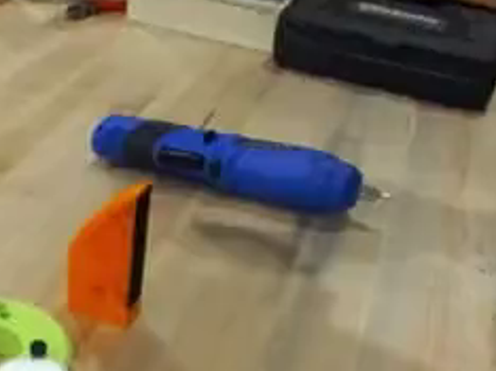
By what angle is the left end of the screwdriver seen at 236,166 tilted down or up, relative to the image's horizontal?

Up by 13 deg

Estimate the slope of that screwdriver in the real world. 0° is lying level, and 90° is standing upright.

1 deg

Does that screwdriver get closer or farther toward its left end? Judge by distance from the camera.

Farther

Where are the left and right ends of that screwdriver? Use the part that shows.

93,132 and 381,200

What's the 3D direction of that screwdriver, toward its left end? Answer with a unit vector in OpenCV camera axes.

[-0.96, -0.23, 0.17]

